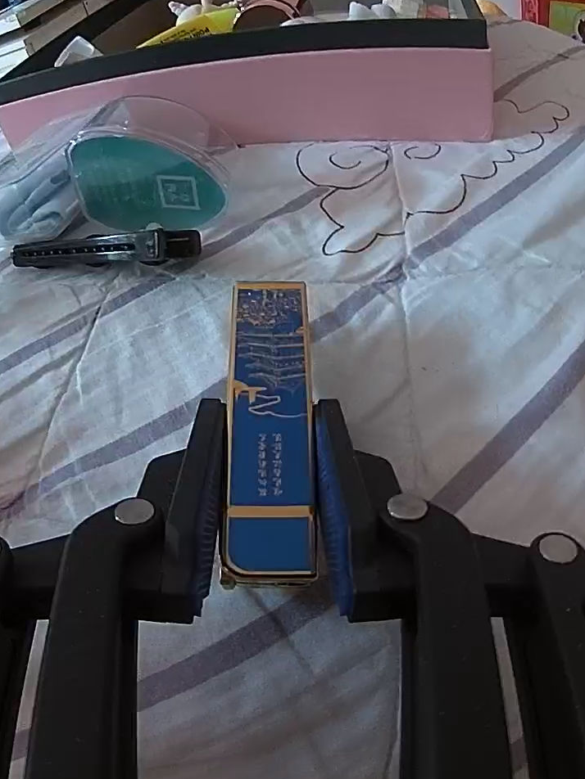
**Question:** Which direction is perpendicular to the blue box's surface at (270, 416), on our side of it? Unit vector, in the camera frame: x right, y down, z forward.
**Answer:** [0.02, -0.58, -0.81]

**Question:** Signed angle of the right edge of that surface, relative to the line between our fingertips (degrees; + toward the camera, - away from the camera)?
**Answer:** 1

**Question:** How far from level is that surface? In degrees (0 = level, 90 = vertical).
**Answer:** 10°

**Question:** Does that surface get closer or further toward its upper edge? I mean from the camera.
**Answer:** further

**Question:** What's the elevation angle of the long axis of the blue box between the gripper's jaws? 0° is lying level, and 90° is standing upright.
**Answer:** 1°

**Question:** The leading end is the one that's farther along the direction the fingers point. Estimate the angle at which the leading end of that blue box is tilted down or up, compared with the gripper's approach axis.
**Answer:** 29° up

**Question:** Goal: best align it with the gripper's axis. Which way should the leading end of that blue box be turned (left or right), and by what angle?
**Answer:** turn it 1° left

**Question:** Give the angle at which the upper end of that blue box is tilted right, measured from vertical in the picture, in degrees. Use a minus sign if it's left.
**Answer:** 1

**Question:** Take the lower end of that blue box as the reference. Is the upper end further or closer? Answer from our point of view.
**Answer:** further

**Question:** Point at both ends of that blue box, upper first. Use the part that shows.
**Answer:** (271, 282) and (268, 584)

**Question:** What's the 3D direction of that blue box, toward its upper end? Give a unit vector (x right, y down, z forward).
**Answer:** [-0.02, -0.82, 0.57]

